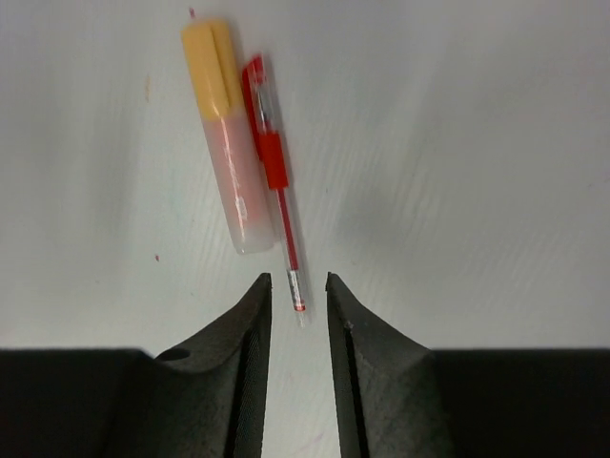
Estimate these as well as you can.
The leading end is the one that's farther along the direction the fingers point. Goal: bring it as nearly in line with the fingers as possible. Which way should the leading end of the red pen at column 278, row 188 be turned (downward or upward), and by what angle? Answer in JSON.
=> {"turn": "down", "degrees": 59}
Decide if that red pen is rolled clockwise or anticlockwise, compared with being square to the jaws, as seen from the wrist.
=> anticlockwise
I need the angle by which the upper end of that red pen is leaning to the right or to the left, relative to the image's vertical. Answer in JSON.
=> {"direction": "left", "degrees": 12}
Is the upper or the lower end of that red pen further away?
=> lower
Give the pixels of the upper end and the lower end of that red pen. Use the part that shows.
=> column 251, row 55 and column 304, row 311
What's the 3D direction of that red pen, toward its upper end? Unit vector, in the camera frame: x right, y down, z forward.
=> [-0.18, -0.94, -0.31]
